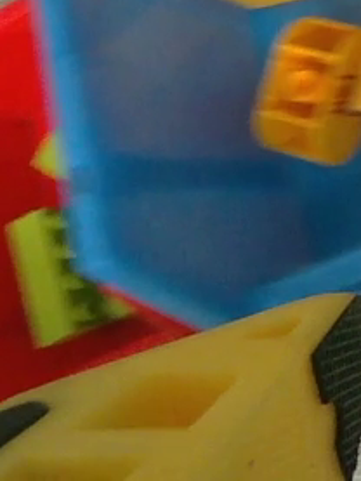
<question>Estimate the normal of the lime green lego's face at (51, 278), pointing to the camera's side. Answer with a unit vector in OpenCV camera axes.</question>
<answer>(-0.45, -0.04, -0.89)</answer>
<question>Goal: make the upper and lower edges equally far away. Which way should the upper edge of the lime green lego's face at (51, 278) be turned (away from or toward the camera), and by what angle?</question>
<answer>Turn it toward the camera by 1 degree.</answer>
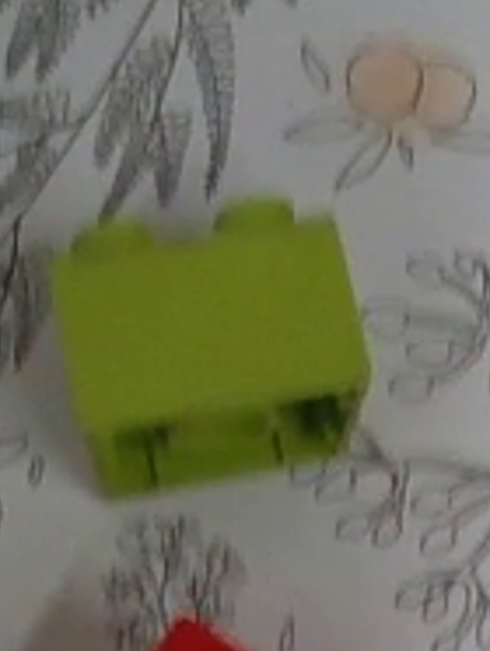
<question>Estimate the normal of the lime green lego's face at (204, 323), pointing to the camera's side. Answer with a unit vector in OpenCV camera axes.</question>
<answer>(0.03, -0.34, -0.94)</answer>
